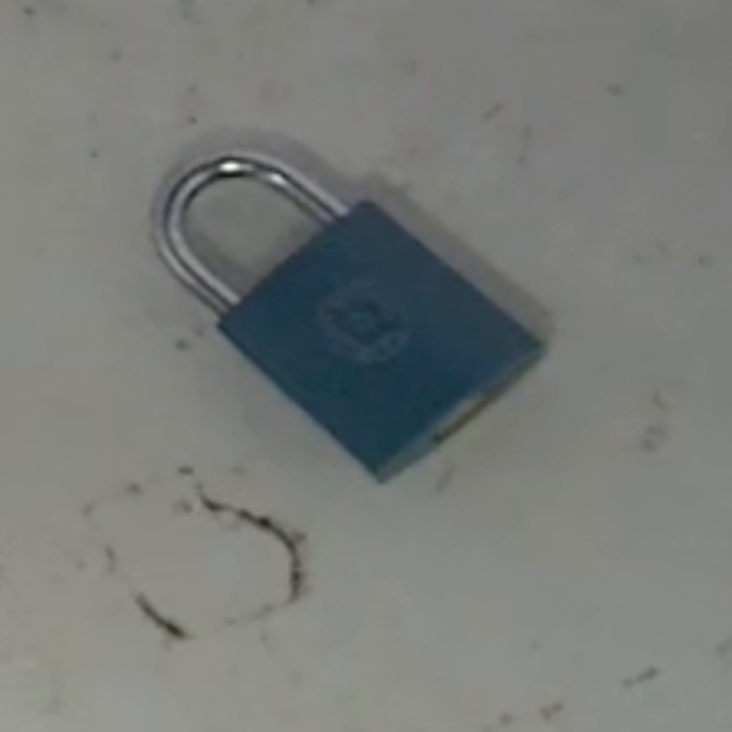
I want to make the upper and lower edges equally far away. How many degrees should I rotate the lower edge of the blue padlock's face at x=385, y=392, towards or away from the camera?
turn it 10° away from the camera
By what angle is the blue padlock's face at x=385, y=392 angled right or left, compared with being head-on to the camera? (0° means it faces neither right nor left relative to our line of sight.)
3° left
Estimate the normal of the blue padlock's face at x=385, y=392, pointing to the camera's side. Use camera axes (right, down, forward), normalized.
(-0.06, -0.18, -0.98)
